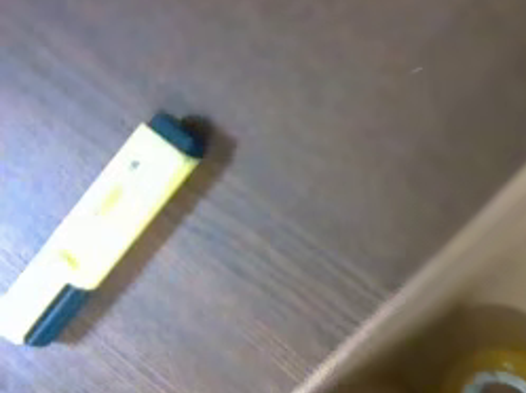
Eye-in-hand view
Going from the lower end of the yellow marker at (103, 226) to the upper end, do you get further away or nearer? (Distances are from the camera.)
nearer

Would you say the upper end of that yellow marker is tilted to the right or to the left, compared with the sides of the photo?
right

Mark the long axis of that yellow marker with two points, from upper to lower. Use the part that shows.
(183, 123) and (12, 341)

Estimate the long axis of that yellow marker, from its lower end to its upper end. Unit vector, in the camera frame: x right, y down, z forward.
x=0.56, y=-0.80, z=-0.22

